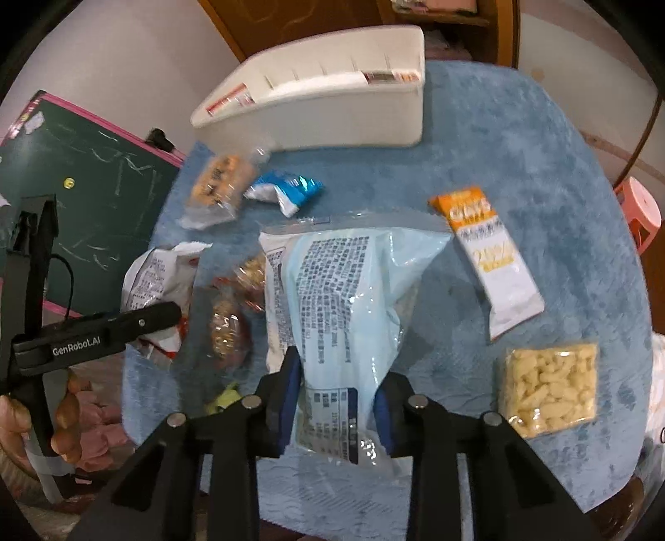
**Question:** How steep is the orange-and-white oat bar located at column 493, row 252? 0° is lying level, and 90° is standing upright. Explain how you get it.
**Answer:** Ends: lower column 526, row 324; upper column 451, row 185
Axis, upper to lower (right, down, forward): (0.25, 0.85, -0.46)
Up: (-0.29, -0.37, -0.88)
Result: 1°

